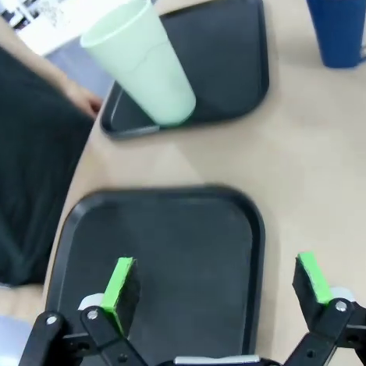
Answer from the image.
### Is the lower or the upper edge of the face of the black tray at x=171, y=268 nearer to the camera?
lower

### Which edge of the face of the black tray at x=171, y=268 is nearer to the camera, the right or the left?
right

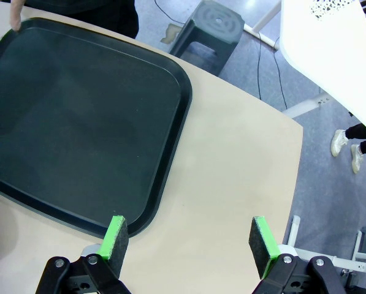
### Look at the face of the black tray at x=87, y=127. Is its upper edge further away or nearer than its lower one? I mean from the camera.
further away

